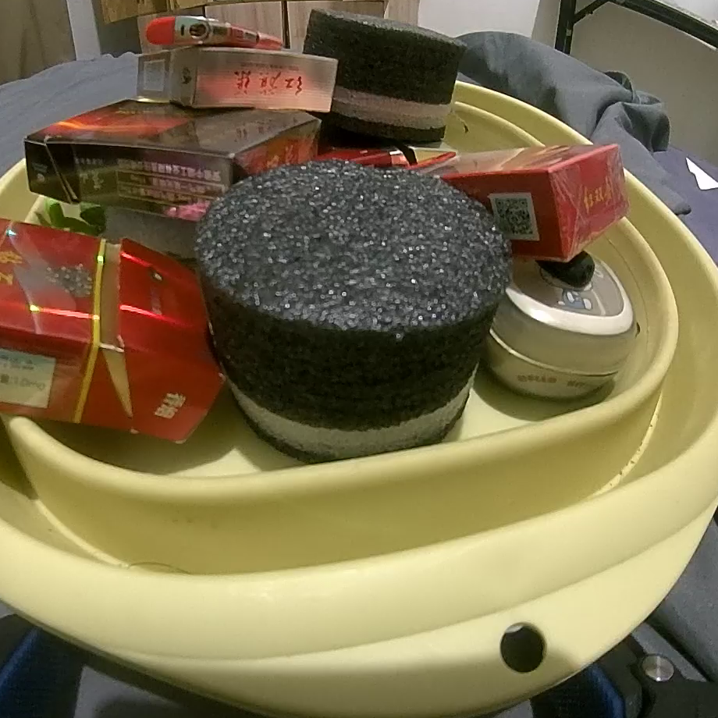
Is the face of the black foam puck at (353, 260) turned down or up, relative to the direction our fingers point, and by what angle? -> 45° up.
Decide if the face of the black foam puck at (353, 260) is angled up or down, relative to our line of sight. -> Up.
